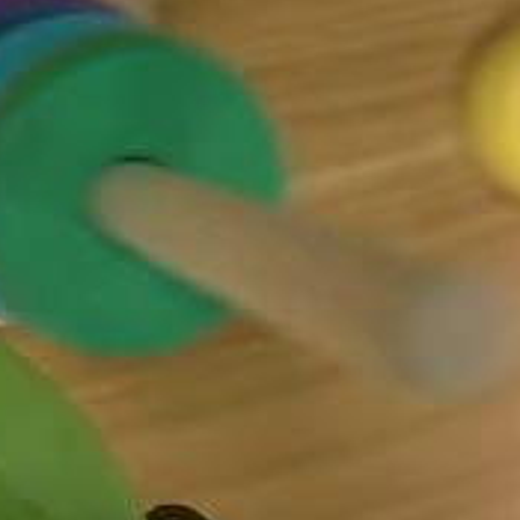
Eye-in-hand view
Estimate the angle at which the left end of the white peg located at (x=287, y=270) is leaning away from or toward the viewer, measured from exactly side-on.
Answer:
away by 59°
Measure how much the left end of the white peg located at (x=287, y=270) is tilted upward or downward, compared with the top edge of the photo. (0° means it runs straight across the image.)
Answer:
up by 25°
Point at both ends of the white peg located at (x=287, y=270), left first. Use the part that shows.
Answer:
(x=98, y=180) and (x=501, y=372)
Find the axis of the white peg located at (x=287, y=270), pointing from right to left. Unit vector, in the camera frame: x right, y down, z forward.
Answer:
x=-0.47, y=-0.24, z=0.85
